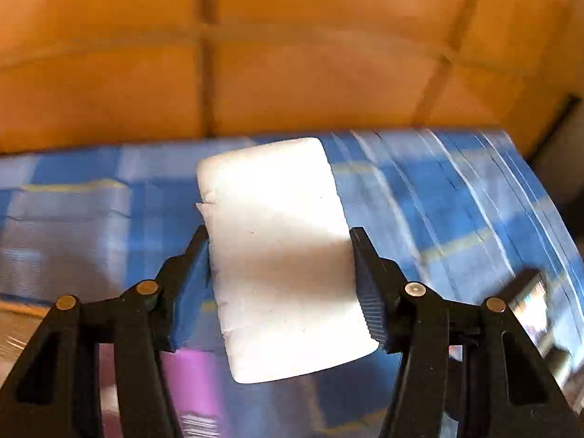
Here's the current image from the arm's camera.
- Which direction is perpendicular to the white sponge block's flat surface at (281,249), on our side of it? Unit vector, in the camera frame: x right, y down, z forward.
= (0.05, -0.26, -0.96)
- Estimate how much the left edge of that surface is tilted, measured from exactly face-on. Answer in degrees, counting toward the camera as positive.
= 1
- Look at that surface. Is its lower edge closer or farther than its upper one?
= Closer
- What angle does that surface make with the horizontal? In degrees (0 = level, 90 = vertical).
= 18 degrees
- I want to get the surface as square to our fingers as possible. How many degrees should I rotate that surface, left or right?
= 0 degrees
